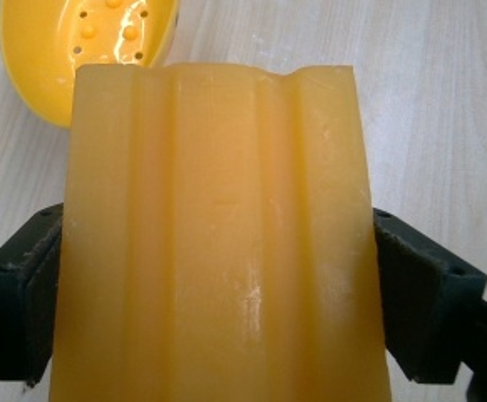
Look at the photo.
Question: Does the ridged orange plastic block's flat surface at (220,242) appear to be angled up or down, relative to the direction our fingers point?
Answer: Up.

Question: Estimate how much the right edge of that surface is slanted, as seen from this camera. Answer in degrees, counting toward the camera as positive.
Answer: -6

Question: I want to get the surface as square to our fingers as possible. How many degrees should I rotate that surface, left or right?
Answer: 0 deg.

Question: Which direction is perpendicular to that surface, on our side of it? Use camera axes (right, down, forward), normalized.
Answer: (0.17, -0.18, -0.97)

